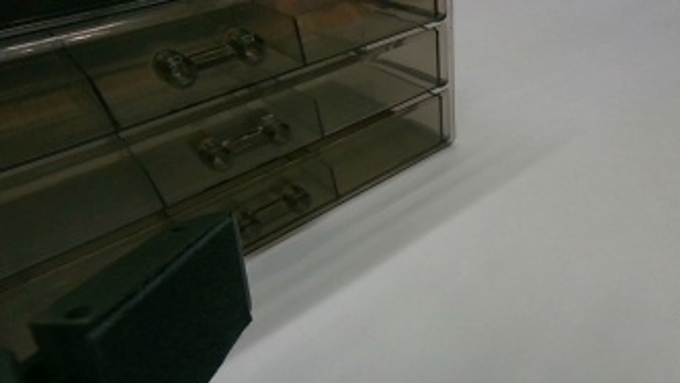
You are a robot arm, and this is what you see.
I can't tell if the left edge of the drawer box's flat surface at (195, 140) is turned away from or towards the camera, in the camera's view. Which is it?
Towards
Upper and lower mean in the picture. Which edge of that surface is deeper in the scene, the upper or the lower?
Lower
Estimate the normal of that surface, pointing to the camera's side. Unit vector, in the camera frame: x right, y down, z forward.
x=0.52, y=0.39, z=-0.76
